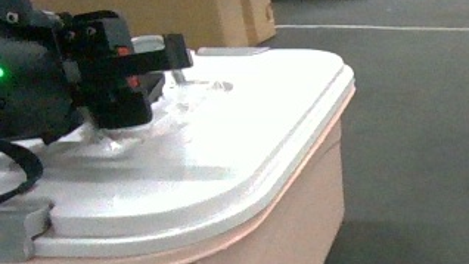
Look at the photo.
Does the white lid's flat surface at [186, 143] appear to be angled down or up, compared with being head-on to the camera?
up

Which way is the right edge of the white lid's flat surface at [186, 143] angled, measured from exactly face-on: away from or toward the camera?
toward

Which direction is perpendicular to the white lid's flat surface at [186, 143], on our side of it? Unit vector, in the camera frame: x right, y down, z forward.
x=-0.15, y=-0.94, z=-0.32

